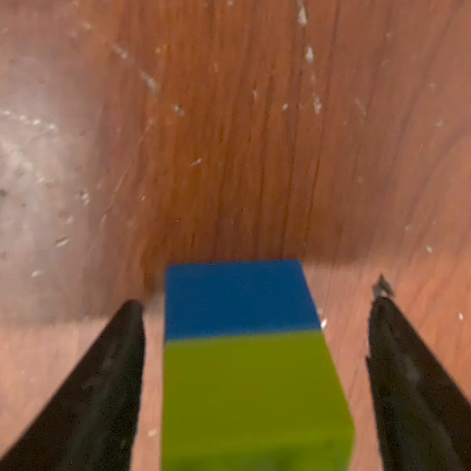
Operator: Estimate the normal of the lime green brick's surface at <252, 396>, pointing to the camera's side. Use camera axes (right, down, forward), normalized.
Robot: (0.03, -0.79, -0.62)
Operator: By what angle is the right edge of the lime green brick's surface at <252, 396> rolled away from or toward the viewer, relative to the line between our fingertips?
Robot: 4° away from the viewer
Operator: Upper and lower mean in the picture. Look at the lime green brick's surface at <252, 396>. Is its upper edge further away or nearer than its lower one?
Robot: further away
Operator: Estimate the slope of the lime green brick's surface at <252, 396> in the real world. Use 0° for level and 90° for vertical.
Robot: 89°
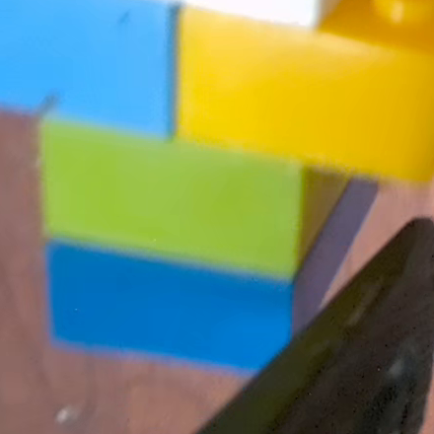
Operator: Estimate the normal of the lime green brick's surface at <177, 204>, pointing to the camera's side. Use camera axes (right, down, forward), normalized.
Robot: (-0.47, 0.63, -0.62)
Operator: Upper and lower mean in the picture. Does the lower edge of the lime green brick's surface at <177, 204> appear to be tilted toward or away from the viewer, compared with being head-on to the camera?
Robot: away from the viewer
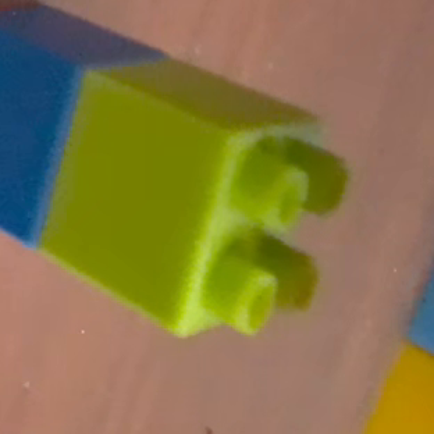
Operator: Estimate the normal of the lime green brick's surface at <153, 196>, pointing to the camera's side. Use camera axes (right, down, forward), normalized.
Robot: (-0.13, 0.31, -0.94)
